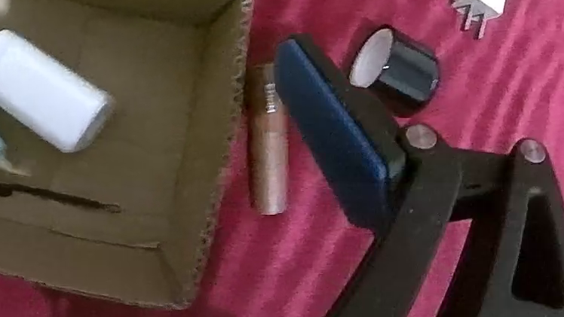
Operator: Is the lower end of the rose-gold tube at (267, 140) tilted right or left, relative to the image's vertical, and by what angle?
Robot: right by 3 deg
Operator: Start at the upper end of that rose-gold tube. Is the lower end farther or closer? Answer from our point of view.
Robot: farther
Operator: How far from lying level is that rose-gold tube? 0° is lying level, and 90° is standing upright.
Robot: 5 deg
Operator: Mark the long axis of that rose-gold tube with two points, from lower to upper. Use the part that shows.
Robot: (270, 216) and (261, 64)
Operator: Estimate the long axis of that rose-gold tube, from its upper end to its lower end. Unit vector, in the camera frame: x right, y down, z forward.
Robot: [0.09, 0.97, 0.22]
